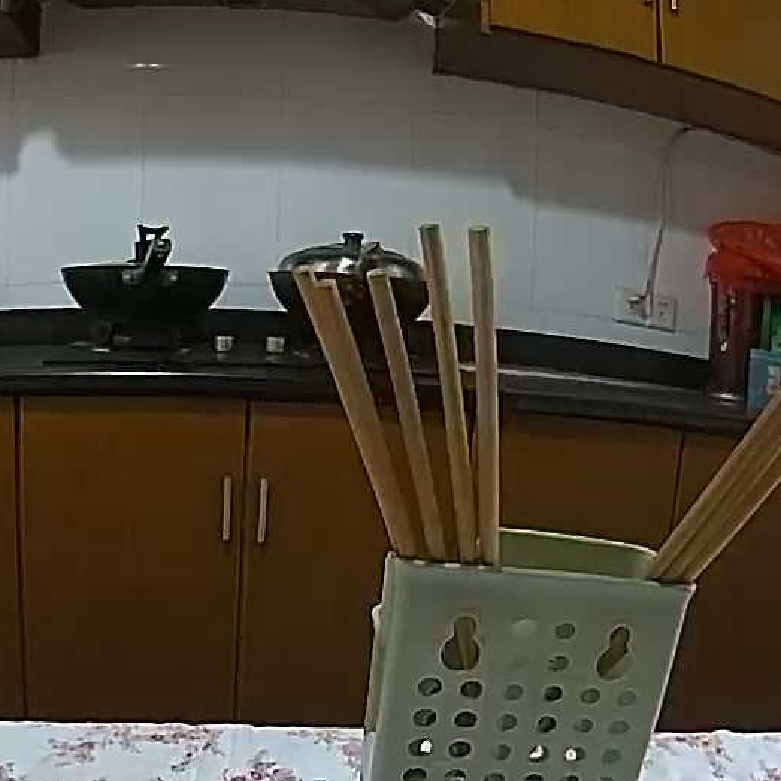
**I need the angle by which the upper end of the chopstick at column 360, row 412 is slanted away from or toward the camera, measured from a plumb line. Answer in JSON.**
{"direction": "toward", "degrees": 25}

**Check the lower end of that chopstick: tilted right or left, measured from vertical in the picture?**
Right.

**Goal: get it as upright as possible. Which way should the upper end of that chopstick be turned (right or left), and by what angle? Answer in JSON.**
{"turn": "right", "degrees": 21}

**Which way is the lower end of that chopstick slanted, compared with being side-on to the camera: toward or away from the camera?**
Away.

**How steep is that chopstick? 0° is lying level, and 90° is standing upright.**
58°.

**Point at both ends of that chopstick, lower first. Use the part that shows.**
column 408, row 559 and column 309, row 267

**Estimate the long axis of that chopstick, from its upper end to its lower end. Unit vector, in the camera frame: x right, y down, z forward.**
[0.25, 0.84, 0.47]

